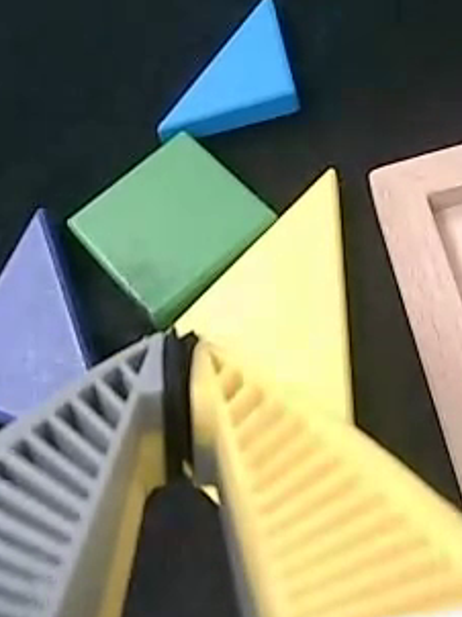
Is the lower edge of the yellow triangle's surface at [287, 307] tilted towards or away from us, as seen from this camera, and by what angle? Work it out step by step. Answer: Normal (right, down, forward): (-0.18, -0.41, -0.90)
Result: 24° towards us
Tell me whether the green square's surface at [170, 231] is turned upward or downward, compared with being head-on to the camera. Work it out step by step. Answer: Normal (right, down, forward): (-0.19, -0.41, -0.89)
Result: Upward
